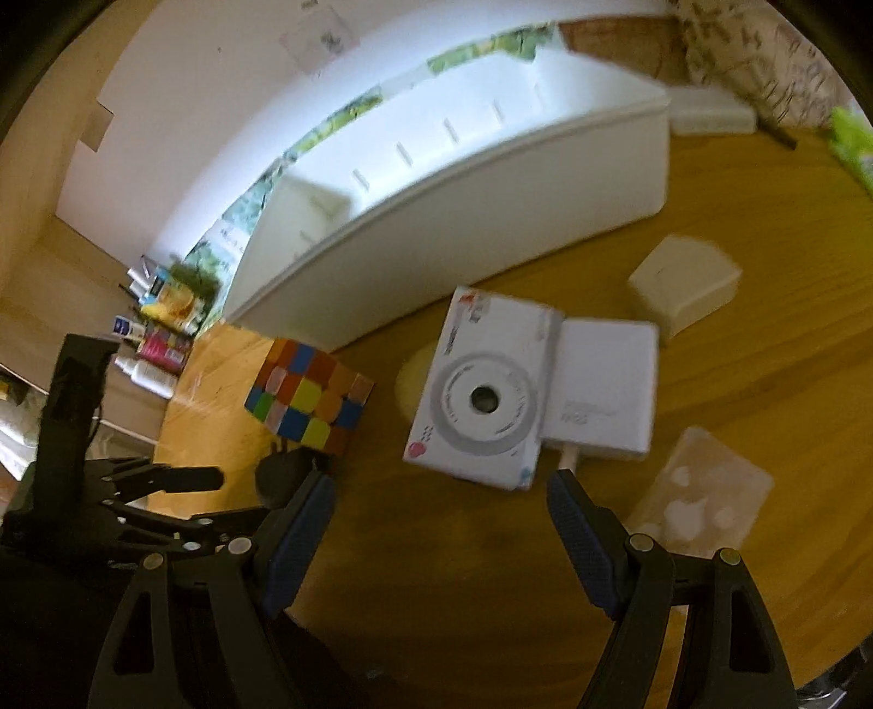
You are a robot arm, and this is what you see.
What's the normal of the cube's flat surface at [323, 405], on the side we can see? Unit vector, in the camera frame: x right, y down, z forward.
x=0.79, y=0.08, z=-0.61
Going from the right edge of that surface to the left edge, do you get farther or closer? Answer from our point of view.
Closer
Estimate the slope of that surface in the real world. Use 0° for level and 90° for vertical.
84°
